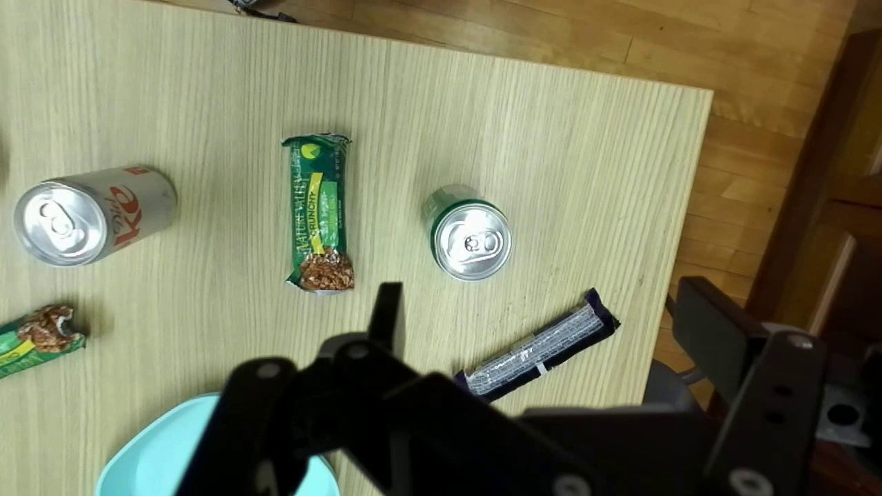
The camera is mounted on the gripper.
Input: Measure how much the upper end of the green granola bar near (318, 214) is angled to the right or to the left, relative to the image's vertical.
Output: Left by 3 degrees
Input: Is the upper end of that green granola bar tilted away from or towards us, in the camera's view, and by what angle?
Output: Towards by 11 degrees
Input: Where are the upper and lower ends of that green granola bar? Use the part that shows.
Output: (313, 133) and (322, 293)
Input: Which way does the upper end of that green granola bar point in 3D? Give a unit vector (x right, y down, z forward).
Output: x=0.01, y=-0.97, z=-0.26
